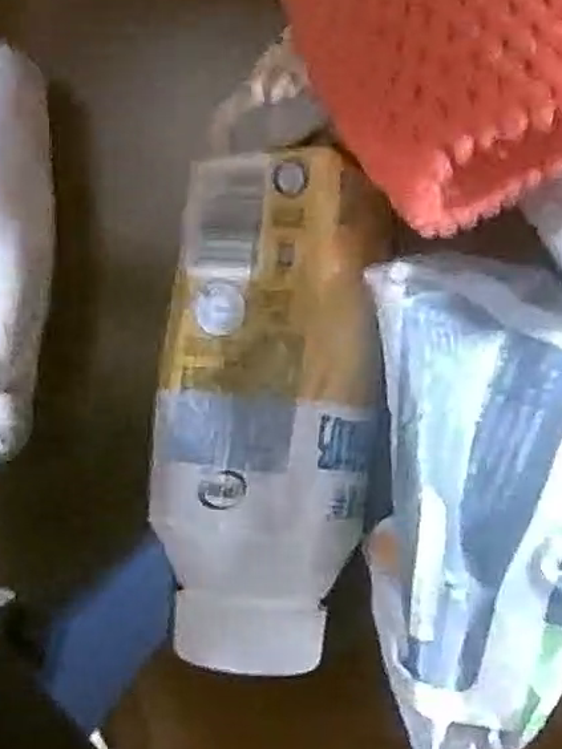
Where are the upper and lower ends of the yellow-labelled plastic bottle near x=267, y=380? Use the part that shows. x=287, y=85 and x=257, y=676
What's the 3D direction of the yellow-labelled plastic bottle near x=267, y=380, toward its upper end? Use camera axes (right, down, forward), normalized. (0.05, -1.00, -0.01)
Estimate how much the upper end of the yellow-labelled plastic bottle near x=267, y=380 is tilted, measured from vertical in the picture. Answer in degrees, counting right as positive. 3
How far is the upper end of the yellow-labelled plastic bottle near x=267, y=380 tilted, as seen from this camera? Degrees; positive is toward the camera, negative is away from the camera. 1
